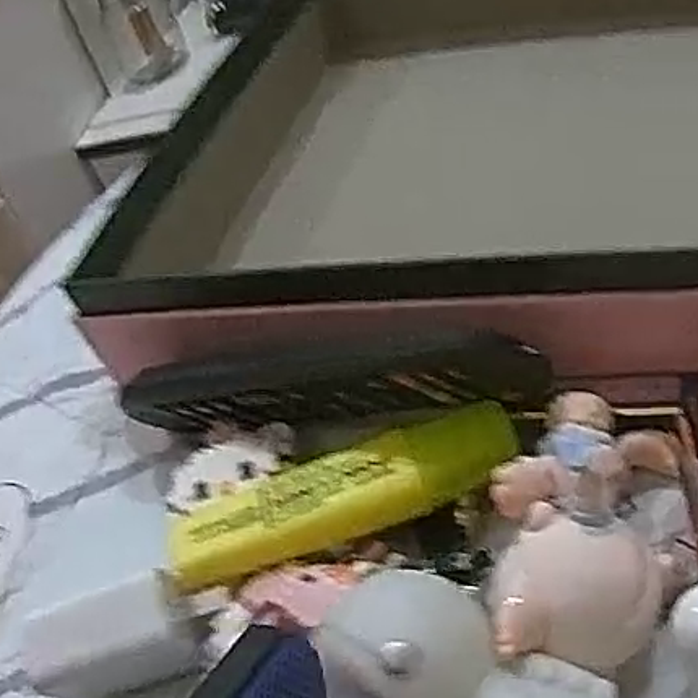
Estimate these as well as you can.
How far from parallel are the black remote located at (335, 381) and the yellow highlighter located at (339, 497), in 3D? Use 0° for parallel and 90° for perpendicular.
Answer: 31°
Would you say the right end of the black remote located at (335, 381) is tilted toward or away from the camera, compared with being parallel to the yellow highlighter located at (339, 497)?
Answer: toward
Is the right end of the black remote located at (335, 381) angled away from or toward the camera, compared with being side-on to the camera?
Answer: toward
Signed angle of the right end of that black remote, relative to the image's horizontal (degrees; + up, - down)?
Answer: 5
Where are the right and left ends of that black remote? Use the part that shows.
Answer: (551, 362) and (120, 401)
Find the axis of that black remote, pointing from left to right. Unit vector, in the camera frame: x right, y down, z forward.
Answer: x=0.83, y=-0.09, z=-0.55
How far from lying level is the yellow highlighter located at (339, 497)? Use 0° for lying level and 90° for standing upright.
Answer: 4°
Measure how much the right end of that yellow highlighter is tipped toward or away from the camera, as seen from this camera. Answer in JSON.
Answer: {"direction": "toward", "degrees": 9}
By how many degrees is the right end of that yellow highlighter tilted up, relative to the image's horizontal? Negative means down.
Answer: 21
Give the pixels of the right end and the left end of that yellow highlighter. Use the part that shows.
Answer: (518, 429) and (163, 565)
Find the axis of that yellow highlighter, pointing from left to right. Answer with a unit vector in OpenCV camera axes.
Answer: x=0.94, y=-0.34, z=-0.08
